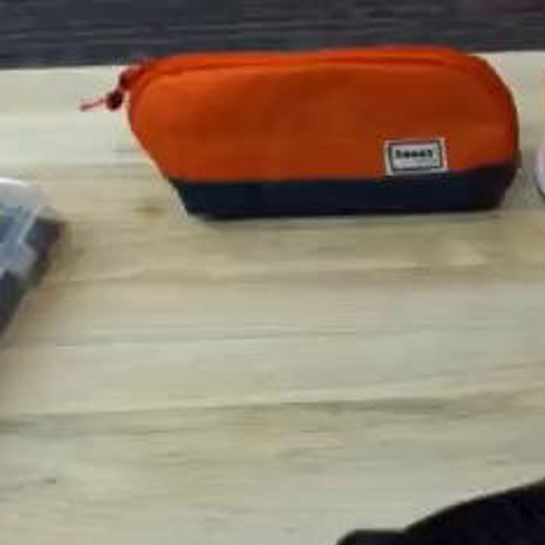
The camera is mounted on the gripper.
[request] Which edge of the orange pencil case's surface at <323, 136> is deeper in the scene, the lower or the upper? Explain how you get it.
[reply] Normal (right, down, forward): (-0.17, 0.64, -0.75)
Result: Lower
